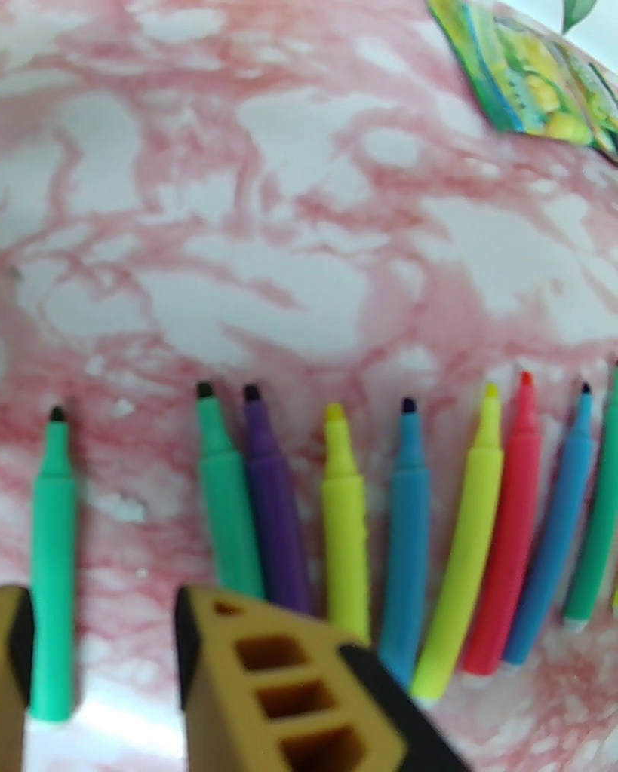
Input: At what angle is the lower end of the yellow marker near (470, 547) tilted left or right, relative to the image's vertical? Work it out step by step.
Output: Ends: lower (422, 703); upper (490, 384)
Result: 12 deg left
